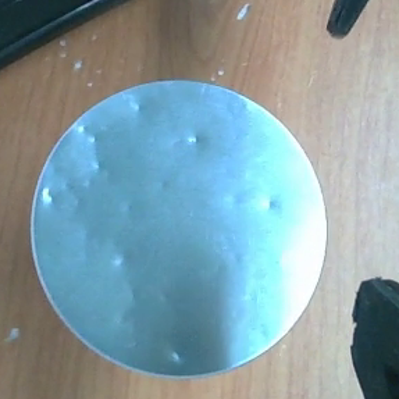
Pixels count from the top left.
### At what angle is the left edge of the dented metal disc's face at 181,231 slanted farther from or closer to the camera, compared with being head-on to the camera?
0 deg.

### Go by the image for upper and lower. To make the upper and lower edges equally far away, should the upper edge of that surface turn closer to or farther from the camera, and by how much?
Turn it 5 deg closer to the camera.

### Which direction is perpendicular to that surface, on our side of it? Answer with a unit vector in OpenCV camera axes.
(0.04, -0.15, -0.99)

